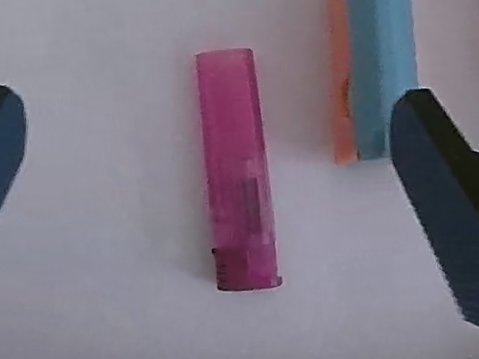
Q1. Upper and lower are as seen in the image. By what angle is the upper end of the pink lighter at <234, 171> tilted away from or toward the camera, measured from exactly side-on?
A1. 4 degrees away

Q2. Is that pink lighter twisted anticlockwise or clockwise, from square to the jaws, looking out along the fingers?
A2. anticlockwise

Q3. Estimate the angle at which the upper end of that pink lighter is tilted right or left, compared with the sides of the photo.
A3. 7 degrees left

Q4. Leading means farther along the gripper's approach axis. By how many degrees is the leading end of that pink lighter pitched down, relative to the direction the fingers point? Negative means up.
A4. -48

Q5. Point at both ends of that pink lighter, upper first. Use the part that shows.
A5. <219, 50> and <249, 291>

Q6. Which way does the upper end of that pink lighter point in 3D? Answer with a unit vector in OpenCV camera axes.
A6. (-0.13, -0.99, 0.05)

